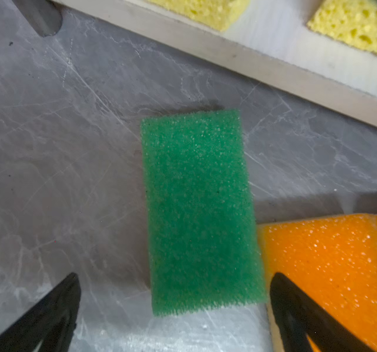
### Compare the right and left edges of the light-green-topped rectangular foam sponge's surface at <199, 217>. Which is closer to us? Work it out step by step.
Normal (right, down, forward): x=0.09, y=-0.15, z=-0.98
Result: Left

